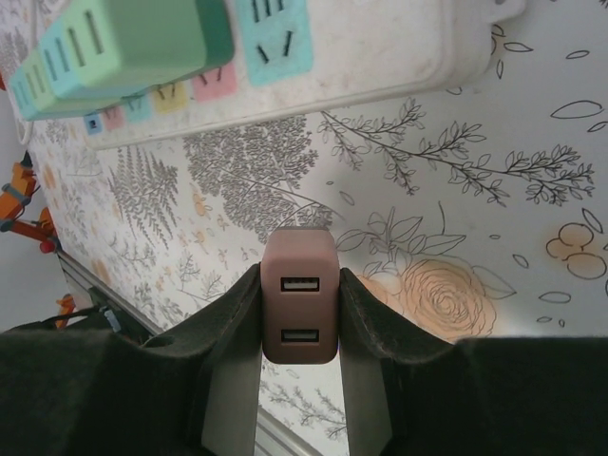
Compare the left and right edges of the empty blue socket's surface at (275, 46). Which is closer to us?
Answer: right
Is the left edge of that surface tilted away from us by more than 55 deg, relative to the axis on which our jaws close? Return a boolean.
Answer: false
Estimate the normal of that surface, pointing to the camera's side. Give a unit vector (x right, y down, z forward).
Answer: x=-0.69, y=0.32, z=-0.65
